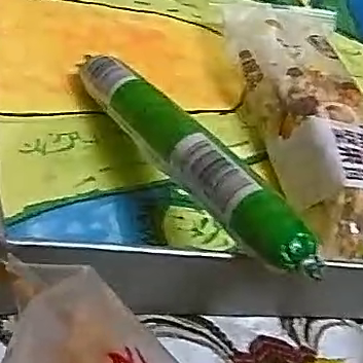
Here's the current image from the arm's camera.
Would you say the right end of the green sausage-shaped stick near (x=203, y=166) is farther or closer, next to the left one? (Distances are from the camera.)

Closer

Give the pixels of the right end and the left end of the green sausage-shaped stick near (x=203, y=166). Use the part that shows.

(x=318, y=276) and (x=84, y=61)

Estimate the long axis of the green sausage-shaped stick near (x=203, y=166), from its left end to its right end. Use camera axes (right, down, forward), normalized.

(0.49, 0.49, -0.73)

